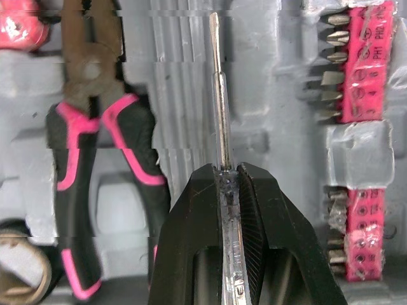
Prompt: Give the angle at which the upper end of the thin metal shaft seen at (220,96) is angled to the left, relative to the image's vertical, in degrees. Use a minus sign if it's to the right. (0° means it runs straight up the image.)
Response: 5

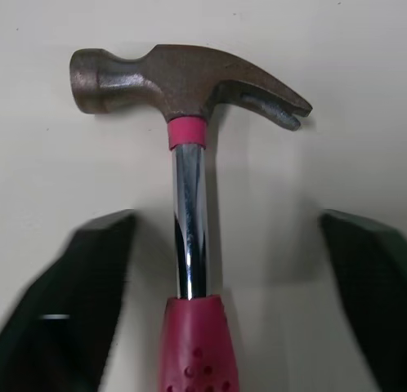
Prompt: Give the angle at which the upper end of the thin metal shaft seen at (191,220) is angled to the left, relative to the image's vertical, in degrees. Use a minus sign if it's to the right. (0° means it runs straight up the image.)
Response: 1

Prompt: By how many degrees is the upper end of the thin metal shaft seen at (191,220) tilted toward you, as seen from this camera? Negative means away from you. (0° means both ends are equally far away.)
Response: -5

